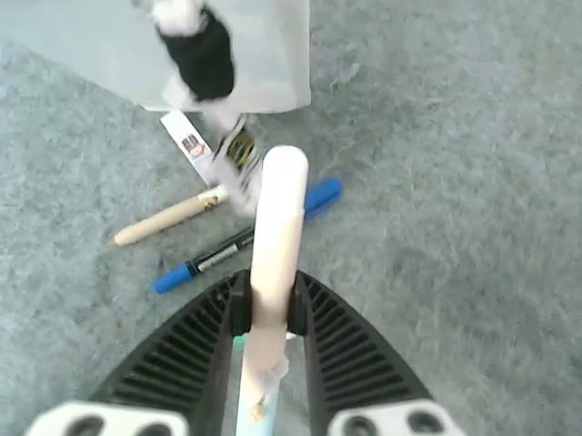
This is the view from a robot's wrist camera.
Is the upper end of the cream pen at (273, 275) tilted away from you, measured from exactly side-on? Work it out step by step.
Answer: Ends: upper (286, 145); lower (259, 419)
Axis, lower to upper (right, down, forward): (0.10, -0.95, -0.28)
Result: Nope.
